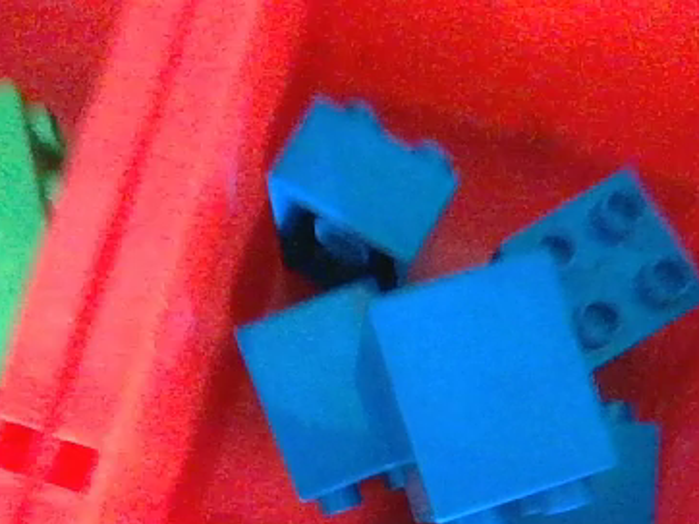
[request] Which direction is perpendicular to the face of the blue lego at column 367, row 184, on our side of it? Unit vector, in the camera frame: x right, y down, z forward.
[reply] x=0.05, y=-0.33, z=-0.94
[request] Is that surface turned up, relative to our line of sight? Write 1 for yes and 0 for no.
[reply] 1
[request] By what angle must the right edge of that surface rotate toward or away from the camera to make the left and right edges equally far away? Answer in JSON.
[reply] {"turn": "toward", "degrees": 5}
